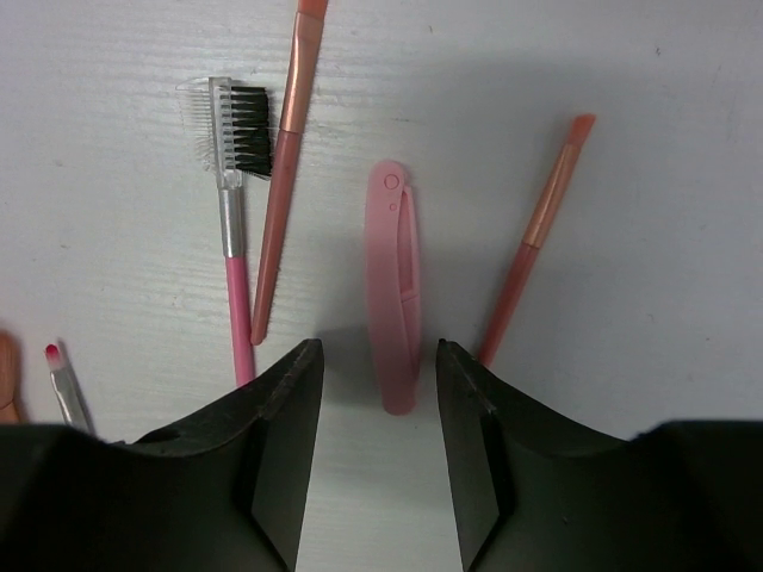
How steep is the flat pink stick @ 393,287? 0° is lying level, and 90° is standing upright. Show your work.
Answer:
Ends: upper 385,161; lower 400,415
Axis, lower to upper (right, down, forward): (-0.06, -0.96, -0.28)
Up: (-0.04, 0.31, -0.95)
Result: 1 degree
